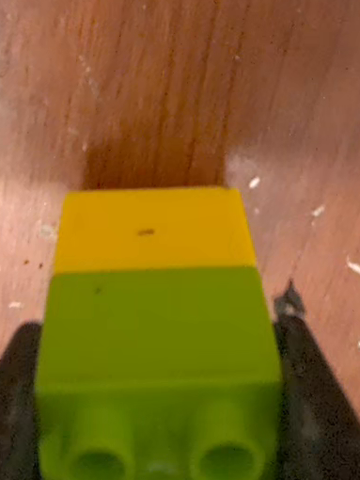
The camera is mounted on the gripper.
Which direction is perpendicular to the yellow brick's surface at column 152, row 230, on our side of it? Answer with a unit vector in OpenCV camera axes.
x=0.02, y=-0.82, z=-0.57
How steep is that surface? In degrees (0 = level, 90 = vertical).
88 deg.
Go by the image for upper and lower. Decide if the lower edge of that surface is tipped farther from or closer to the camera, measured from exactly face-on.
Closer.
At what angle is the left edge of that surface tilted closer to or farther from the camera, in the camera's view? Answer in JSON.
{"direction": "none", "degrees": 0}
